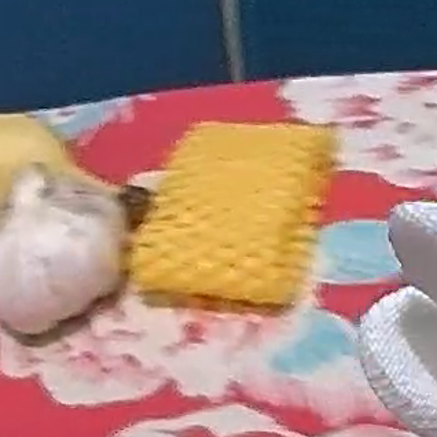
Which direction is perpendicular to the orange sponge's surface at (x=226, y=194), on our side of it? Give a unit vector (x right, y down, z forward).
(-0.23, -0.78, -0.59)
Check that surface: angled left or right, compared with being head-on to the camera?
Left
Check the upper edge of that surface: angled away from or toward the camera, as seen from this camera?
Away
